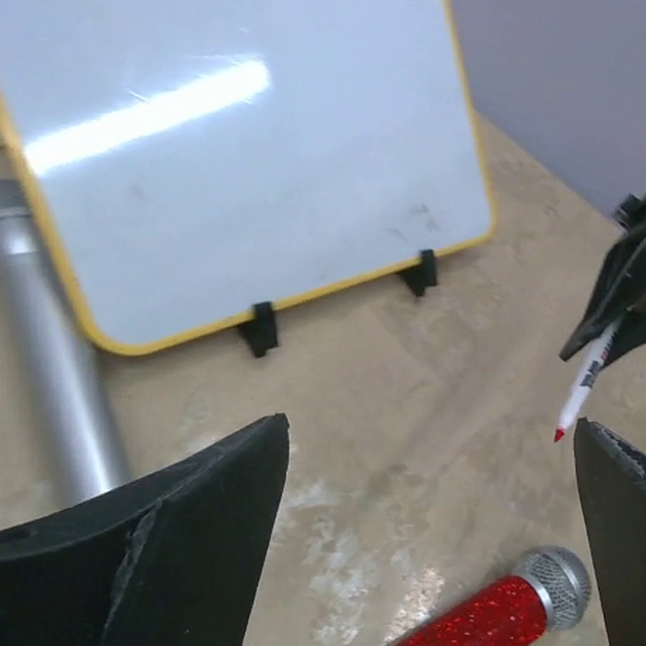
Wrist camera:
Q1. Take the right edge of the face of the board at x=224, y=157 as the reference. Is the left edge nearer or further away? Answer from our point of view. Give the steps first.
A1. Normal (right, down, forward): [0.51, -0.04, -0.86]
Result: Nearer

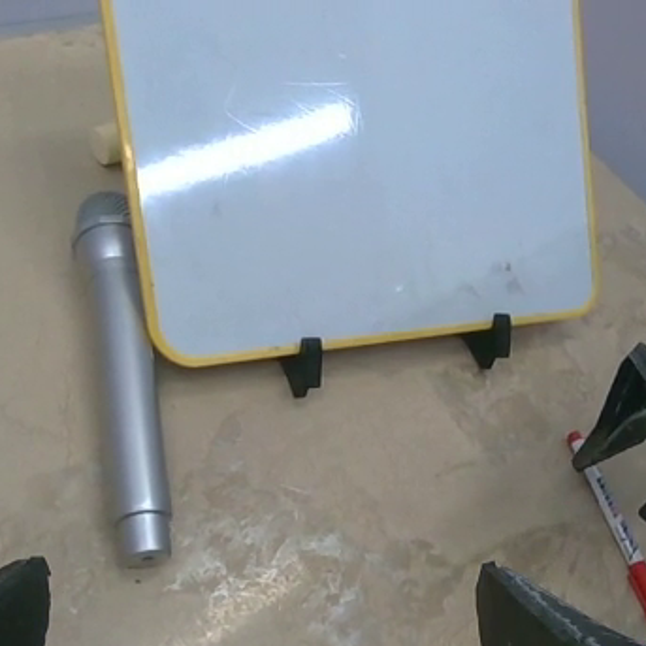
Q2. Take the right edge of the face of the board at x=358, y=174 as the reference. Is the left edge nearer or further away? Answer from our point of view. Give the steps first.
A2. Normal (right, down, forward): [0.46, -0.09, -0.89]
Result: Nearer

